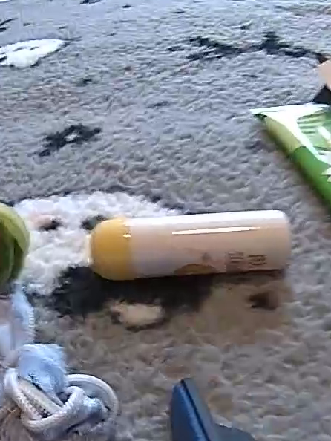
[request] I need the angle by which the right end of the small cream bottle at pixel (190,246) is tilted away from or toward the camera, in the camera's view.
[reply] 0 degrees.
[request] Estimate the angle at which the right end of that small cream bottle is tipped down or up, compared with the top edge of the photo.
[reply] Up by 5 degrees.
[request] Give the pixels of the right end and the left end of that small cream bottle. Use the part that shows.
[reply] (290,237) and (90,255)
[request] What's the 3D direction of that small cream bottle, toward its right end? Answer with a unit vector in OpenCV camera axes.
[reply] x=0.99, y=-0.10, z=-0.05
